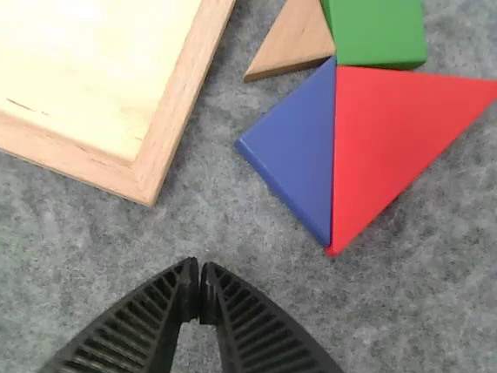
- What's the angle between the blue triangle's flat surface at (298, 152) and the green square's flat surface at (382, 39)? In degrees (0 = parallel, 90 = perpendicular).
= 6°.
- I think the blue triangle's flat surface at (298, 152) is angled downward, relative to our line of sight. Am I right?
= No.
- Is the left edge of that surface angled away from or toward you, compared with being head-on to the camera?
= Toward.
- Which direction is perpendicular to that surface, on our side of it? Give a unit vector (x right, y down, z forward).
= (0.22, -0.15, -0.96)
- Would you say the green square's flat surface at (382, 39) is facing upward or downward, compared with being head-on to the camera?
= Up.
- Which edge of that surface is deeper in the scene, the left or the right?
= Right.
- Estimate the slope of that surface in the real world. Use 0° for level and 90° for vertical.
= 3°.
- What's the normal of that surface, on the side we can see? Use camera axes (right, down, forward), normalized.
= (0.14, -0.10, -0.99)
